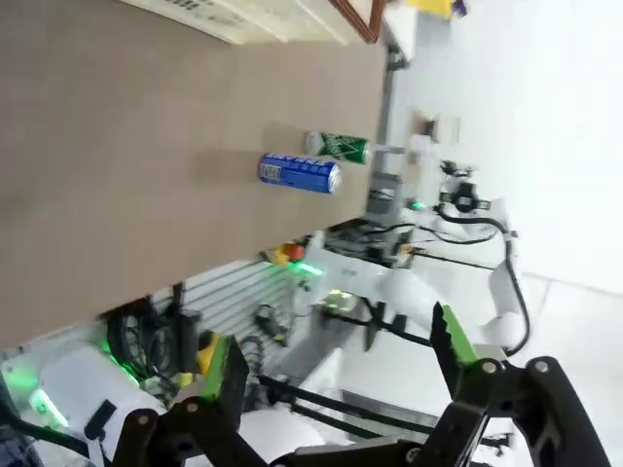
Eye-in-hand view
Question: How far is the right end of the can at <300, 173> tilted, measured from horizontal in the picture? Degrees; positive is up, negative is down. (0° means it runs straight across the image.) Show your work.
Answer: Ends: right <340, 181>; left <260, 165>
Result: -11

